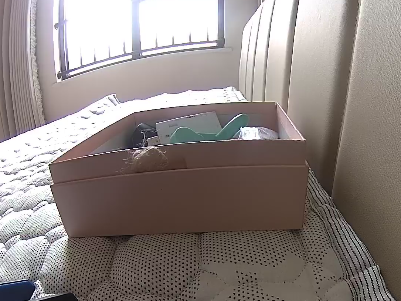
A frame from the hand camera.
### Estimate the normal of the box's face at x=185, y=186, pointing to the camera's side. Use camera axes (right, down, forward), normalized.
x=-0.14, y=0.31, z=-0.94

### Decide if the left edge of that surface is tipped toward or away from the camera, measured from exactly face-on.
Away.

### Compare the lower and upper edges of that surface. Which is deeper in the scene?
Lower.

